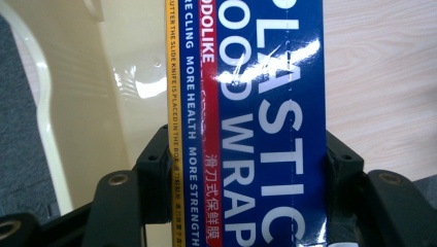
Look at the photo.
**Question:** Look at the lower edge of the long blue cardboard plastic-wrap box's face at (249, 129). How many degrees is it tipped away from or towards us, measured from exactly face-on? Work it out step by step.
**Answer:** Normal (right, down, forward): x=0.04, y=0.01, z=-1.00
Result: 2° away

